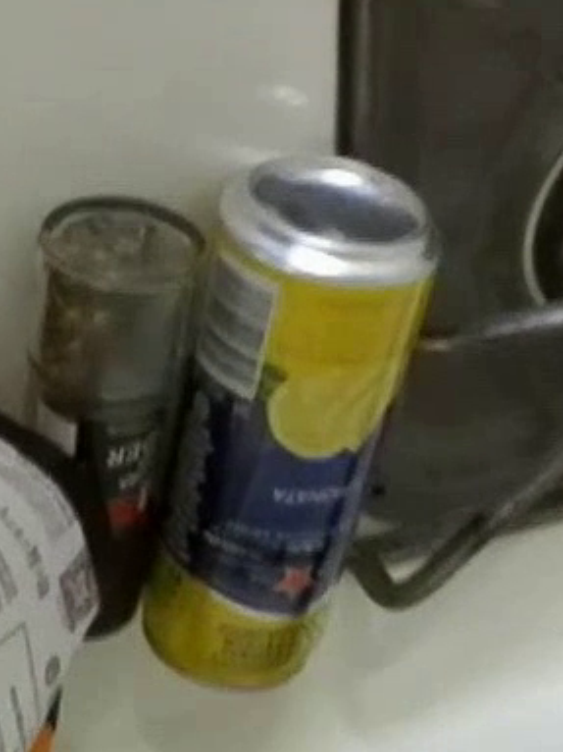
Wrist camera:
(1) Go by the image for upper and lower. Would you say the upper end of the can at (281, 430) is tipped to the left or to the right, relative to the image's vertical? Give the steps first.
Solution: Ends: upper (350, 160); lower (216, 684)
Result: to the right
